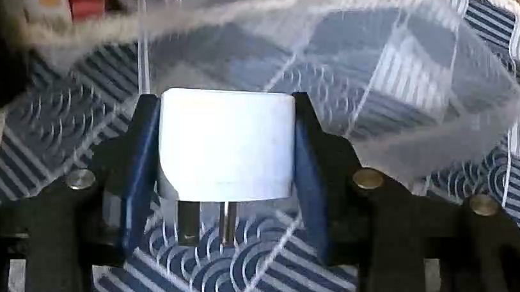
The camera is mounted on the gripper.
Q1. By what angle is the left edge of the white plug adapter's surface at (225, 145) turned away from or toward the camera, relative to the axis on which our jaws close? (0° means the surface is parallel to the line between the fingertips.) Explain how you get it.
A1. Normal (right, down, forward): x=0.16, y=0.06, z=-0.98
Line between the fingertips: x=0.99, y=-0.01, z=0.10
Result: 3 degrees toward

